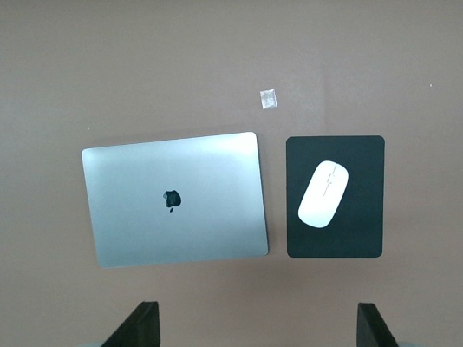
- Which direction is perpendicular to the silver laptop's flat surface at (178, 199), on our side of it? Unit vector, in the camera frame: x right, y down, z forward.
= x=-0.20, y=0.09, z=-0.98
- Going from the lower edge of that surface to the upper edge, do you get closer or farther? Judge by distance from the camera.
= Closer.
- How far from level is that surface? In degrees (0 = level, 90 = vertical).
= 1°.
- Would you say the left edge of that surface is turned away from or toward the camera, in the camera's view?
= Away.
